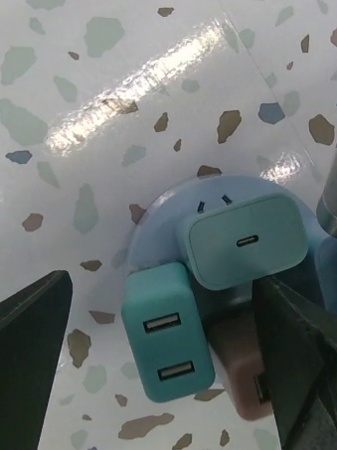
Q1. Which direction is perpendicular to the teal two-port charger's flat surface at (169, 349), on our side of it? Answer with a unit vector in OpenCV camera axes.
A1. x=0.07, y=0.14, z=-0.99

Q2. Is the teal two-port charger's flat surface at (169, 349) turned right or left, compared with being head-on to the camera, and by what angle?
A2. 5° right

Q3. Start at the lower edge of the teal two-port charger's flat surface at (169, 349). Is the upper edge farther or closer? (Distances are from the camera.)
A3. Closer

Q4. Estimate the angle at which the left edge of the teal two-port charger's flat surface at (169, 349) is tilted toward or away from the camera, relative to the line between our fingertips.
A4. 5° toward the camera

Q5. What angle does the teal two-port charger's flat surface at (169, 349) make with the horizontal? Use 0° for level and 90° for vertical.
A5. 8°

